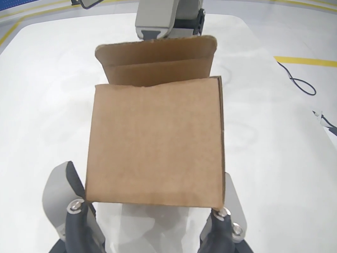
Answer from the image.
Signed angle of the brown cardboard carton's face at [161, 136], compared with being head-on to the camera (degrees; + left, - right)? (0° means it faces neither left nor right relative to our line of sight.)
4
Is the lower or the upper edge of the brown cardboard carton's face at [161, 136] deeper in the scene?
the upper edge
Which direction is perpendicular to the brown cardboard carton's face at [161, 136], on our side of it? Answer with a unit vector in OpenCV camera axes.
[-0.02, -0.40, -0.92]
